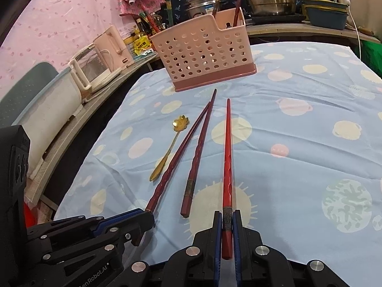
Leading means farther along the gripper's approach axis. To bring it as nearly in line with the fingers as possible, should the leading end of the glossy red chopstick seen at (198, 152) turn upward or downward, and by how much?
Turn it down by 39 deg
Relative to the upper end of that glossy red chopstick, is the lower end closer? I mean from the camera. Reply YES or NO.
YES
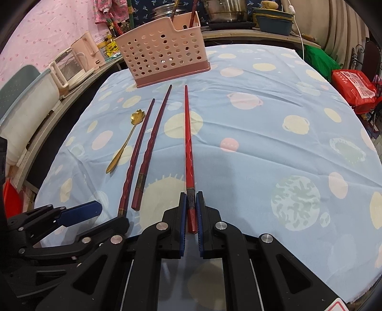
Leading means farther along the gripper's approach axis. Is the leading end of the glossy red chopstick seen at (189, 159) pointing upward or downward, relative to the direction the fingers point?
Up
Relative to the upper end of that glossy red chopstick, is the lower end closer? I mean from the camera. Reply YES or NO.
YES
